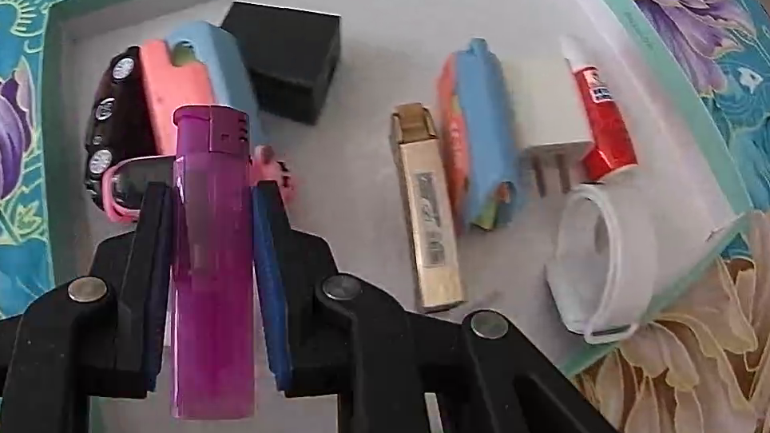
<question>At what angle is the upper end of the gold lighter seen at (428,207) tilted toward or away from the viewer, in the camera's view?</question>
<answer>away from the viewer by 17°</answer>
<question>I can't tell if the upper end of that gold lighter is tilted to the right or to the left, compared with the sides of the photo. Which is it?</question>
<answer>to the left</answer>
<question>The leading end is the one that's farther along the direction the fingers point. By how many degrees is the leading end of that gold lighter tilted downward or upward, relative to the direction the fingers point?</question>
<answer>upward by 40°</answer>
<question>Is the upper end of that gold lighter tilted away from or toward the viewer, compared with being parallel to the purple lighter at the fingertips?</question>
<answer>away from the viewer</answer>
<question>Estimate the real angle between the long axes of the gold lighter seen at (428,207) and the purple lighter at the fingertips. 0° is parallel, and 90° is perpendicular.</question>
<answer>11°</answer>
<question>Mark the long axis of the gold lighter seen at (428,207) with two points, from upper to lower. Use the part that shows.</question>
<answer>(409,103) and (441,310)</answer>
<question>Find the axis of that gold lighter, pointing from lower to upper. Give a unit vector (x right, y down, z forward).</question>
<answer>[-0.14, -0.95, 0.28]</answer>
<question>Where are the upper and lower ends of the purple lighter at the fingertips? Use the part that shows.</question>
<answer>(210,105) and (214,420)</answer>
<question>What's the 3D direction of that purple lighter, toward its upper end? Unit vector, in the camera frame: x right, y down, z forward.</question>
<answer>[-0.10, -0.99, 0.09]</answer>
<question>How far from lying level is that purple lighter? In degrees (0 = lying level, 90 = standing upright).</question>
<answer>11°</answer>
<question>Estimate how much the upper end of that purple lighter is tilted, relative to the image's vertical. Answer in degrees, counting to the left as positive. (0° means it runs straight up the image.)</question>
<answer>1</answer>
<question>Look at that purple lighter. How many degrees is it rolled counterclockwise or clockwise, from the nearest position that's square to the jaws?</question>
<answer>counterclockwise by 1°</answer>
